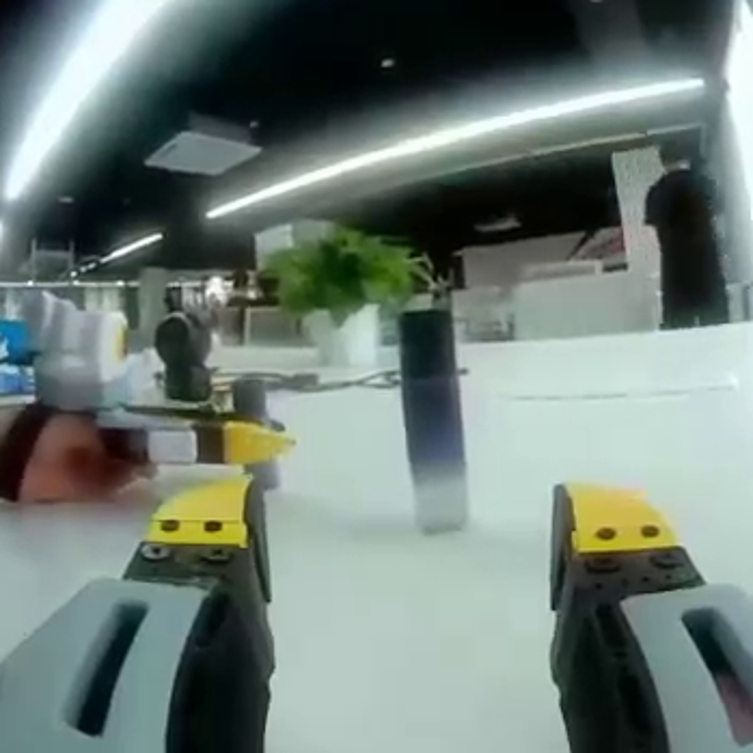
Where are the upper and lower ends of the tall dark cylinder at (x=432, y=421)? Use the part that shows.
(x=422, y=310) and (x=442, y=531)
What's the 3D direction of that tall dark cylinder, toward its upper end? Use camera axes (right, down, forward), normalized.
(-0.09, -0.99, -0.14)
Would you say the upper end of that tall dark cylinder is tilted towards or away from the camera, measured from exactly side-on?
towards the camera
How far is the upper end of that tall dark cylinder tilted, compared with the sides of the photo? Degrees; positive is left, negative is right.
5
